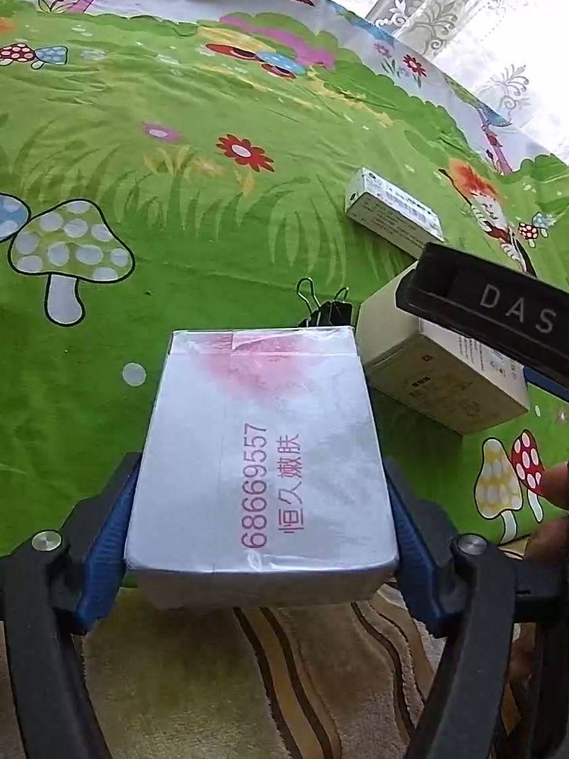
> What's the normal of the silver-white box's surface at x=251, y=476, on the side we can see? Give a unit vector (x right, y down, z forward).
[0.06, -0.64, -0.77]
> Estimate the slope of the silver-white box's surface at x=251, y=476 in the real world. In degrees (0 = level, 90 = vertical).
29 deg
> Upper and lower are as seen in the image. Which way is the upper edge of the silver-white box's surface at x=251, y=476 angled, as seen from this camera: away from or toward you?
Away from me
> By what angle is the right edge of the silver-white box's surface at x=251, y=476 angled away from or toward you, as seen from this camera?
0 deg
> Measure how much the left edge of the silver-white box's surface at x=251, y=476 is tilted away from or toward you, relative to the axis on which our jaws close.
0 deg
